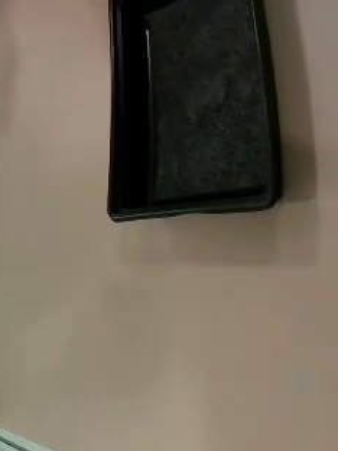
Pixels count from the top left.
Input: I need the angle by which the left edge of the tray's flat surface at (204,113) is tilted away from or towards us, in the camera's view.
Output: Away by 43°.
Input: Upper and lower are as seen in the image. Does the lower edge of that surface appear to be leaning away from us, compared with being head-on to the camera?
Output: No.
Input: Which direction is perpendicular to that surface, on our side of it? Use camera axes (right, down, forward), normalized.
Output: x=-0.68, y=-0.20, z=-0.70
